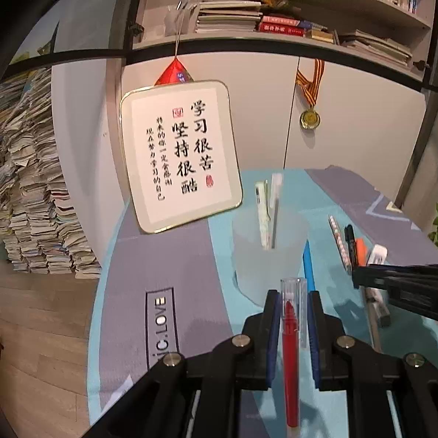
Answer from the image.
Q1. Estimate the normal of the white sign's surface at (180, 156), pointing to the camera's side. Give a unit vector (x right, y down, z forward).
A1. [0.30, 0.12, -0.95]

